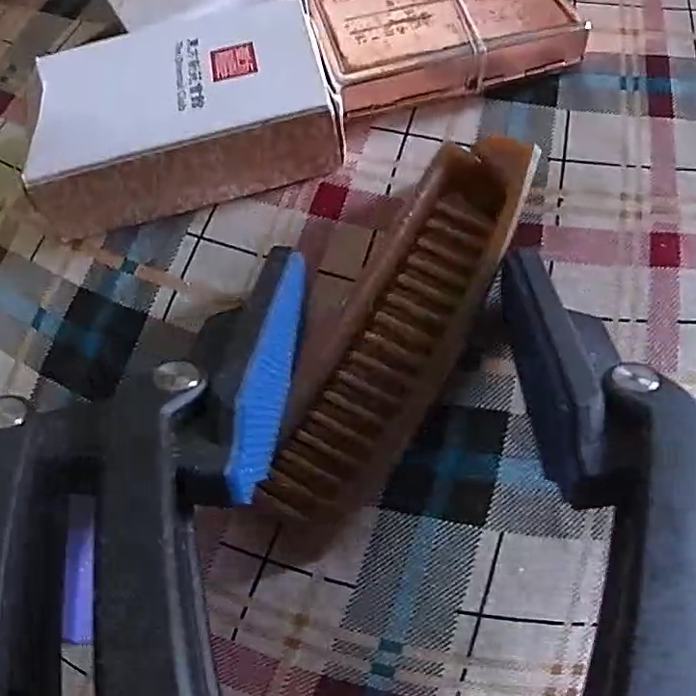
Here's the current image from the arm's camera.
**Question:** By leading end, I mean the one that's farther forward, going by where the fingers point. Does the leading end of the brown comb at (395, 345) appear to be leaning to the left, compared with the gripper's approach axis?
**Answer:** no

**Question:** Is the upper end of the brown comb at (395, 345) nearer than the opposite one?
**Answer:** no

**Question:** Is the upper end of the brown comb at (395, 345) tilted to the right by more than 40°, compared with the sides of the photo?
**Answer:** no

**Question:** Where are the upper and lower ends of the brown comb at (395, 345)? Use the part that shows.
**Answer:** (503, 130) and (278, 551)

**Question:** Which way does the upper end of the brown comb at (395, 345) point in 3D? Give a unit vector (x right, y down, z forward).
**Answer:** [0.48, -0.86, 0.17]

